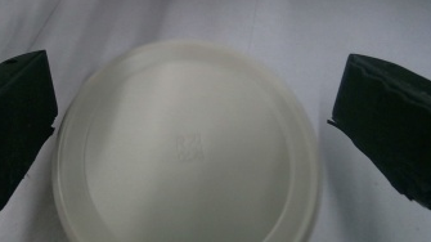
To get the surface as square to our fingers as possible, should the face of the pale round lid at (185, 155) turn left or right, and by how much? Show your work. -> Normal (right, down, forward): [0.22, -0.34, -0.91]
Fingers: [-0.12, -0.41, 0.90]
Result: Turn it left by 8 degrees
